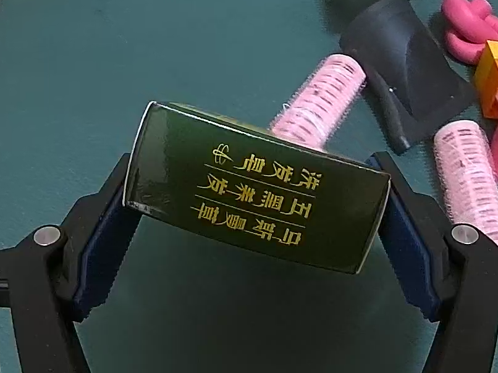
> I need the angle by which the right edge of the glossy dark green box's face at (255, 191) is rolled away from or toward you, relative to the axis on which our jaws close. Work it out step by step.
Normal (right, down, forward): (0.00, 0.16, -0.99)
Line between the fingertips: (1.00, 0.01, -0.01)
Result: Away from me by 1 degree.
